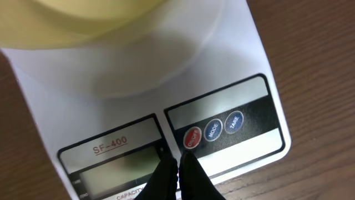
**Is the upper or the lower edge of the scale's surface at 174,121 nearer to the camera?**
The upper edge.

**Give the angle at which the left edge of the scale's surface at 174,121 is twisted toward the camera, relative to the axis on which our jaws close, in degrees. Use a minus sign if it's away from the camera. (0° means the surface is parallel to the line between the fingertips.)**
3

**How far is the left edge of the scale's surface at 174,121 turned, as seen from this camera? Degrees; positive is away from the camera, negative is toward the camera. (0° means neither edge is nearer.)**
-2

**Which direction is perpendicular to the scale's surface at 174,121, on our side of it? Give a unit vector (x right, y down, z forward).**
x=0.04, y=0.12, z=-0.99

